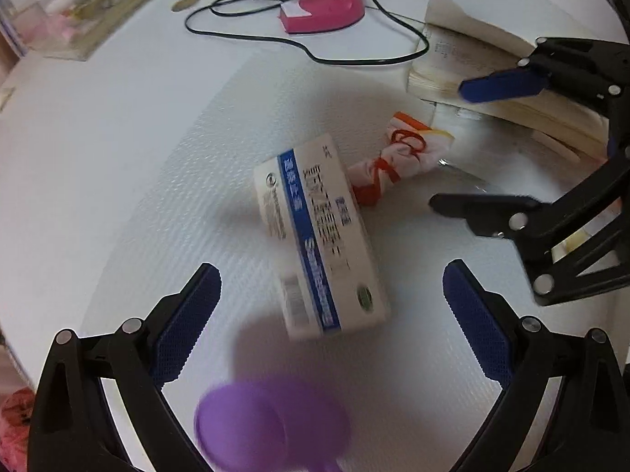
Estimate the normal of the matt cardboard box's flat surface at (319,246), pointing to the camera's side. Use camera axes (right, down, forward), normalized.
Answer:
x=-0.35, y=-0.15, z=-0.92
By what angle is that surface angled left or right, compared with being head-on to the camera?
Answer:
20 degrees left.
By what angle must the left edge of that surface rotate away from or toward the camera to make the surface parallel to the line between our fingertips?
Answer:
Turn it 19 degrees toward the camera.
